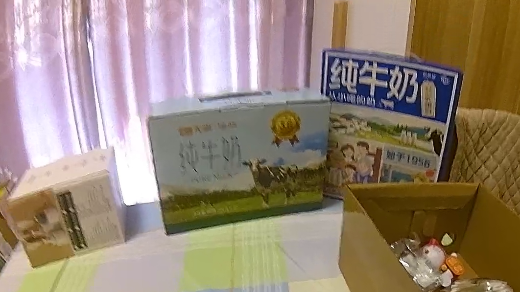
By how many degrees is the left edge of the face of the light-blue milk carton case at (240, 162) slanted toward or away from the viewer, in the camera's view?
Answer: toward by 11°
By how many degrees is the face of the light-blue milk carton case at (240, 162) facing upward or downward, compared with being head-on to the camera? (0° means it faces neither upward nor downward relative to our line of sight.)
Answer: down by 21°
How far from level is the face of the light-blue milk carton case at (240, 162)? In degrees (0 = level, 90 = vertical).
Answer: 89°
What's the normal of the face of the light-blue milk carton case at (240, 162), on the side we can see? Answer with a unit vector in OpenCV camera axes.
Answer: (0.22, 0.32, -0.92)
